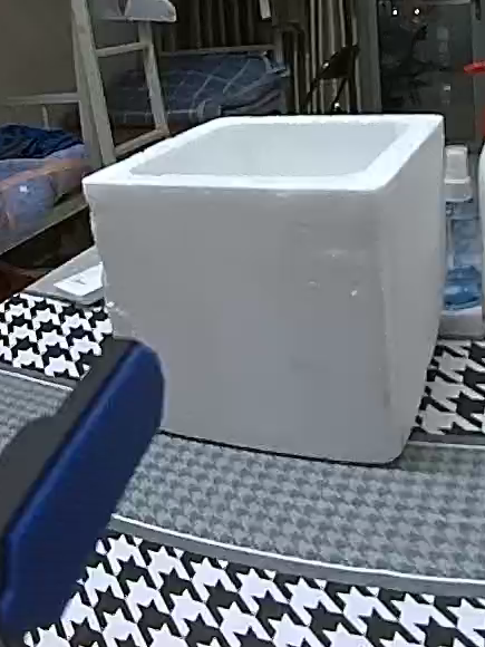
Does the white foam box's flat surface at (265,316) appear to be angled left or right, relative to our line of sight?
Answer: left
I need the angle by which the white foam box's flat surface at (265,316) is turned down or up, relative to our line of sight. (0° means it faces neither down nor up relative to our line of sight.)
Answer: 29° down
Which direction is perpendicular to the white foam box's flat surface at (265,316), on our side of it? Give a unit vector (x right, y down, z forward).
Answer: x=-0.41, y=0.46, z=-0.79
